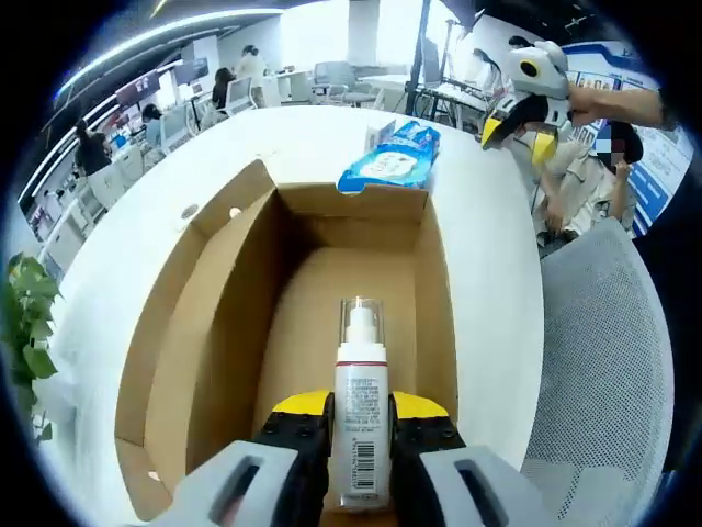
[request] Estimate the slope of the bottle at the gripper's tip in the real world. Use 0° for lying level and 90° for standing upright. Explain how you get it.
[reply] Ends: upper (361, 298); lower (362, 510)
Axis, lower to upper (right, down, forward): (0.02, -0.73, 0.69)
Up: (-0.01, -0.61, -0.79)
Result: 5 deg.
